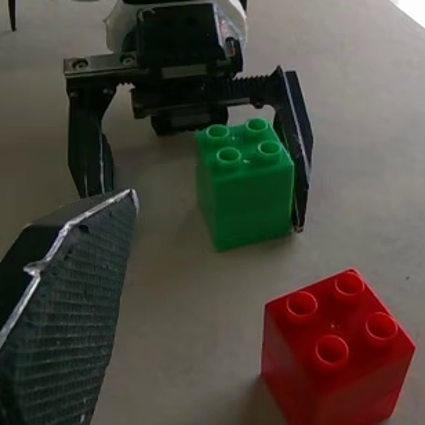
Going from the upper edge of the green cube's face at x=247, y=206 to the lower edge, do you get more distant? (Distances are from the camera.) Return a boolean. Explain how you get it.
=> Normal (right, down, forward): (0.24, 0.64, -0.73)
Result: true
